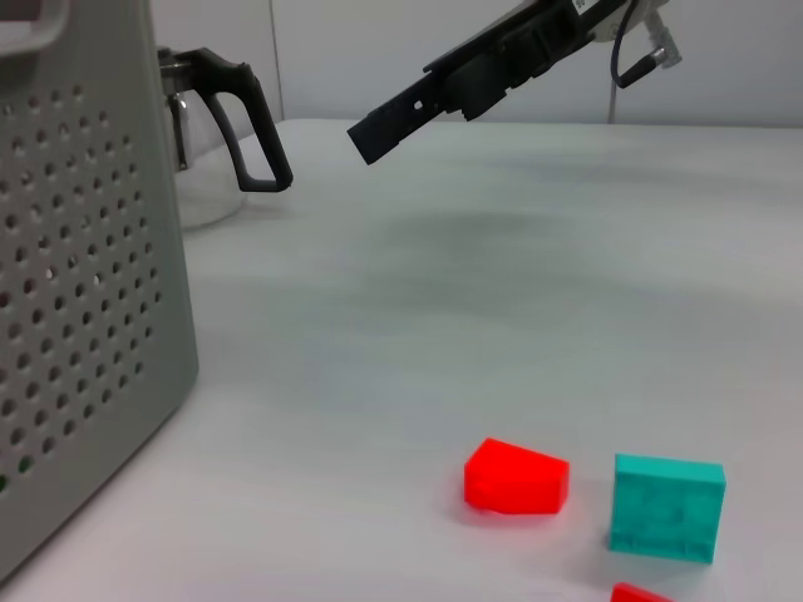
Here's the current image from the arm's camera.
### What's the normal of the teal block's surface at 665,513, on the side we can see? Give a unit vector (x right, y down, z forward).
(-0.25, 0.43, -0.87)

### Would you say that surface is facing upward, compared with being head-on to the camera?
no

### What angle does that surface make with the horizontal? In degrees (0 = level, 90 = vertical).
89 degrees

